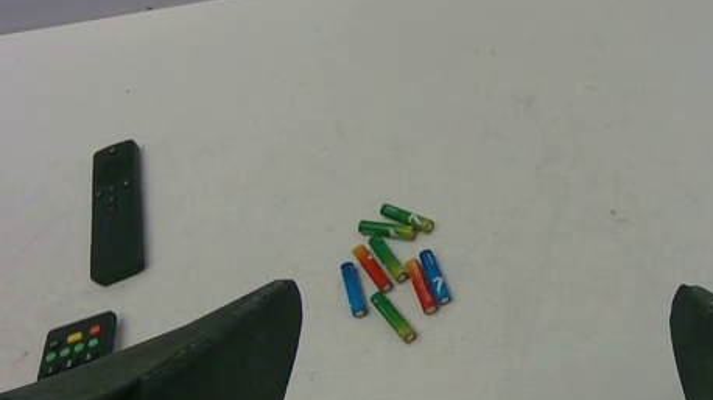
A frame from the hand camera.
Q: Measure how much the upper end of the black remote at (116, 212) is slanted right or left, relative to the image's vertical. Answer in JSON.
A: {"direction": "right", "degrees": 1}
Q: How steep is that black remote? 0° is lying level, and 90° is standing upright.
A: 1°.
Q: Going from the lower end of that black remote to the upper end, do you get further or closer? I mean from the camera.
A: Further.
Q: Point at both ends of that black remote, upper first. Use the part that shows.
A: (118, 139) and (115, 285)
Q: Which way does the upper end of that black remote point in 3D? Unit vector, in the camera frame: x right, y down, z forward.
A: x=-0.21, y=-0.73, z=0.65
